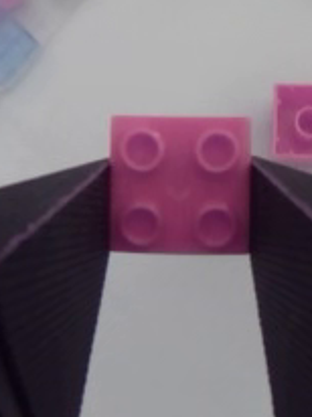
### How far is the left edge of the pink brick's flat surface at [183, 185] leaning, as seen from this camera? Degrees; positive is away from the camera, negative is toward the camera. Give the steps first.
Normal (right, down, forward): [-0.08, 0.12, -0.99]
Result: 1

